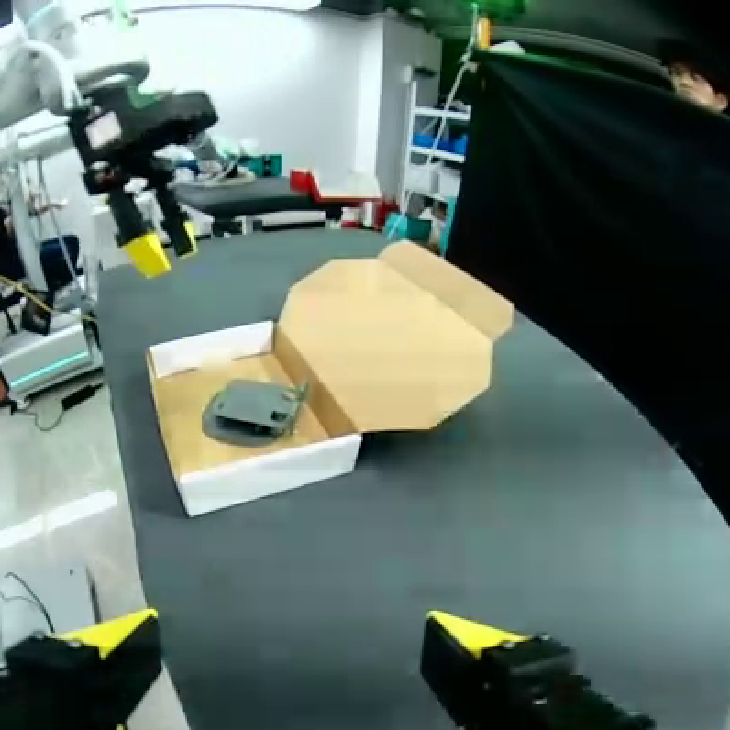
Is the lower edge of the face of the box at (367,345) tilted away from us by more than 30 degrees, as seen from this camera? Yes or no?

No.

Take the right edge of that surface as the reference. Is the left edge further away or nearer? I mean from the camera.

Further away.

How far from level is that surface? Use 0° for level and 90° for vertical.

24 degrees.

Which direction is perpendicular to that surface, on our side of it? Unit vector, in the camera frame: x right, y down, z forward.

(-0.20, -0.67, -0.71)

